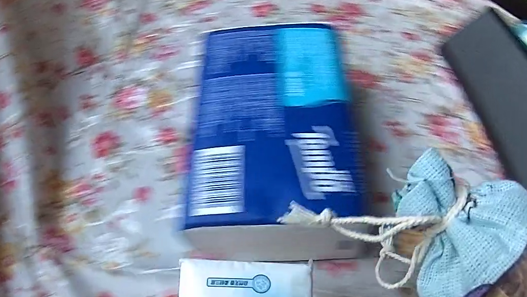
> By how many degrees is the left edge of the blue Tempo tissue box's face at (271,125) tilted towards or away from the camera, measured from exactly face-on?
5° away from the camera
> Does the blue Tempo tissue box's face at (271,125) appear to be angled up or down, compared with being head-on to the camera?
Up
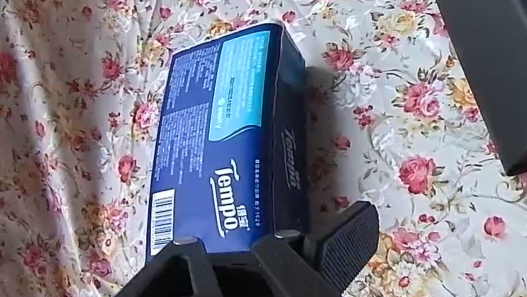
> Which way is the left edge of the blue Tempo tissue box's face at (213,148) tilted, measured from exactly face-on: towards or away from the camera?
Away from the camera
